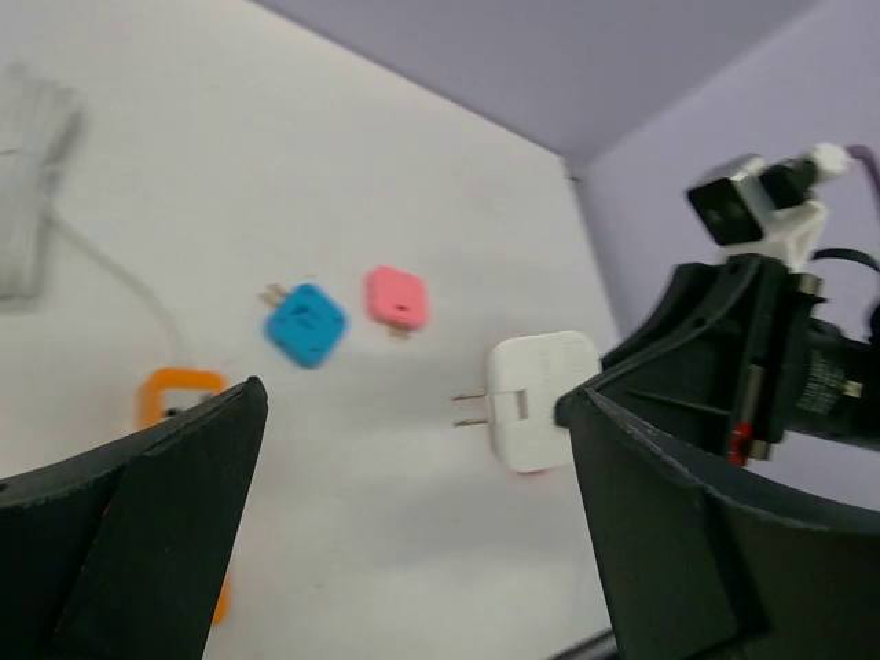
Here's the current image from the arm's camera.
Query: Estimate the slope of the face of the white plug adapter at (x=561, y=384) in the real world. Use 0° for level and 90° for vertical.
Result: 40 degrees
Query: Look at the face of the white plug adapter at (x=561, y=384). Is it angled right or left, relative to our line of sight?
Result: Right
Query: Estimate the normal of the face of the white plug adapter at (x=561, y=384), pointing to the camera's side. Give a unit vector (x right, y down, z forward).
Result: [0.16, 0.01, -0.99]
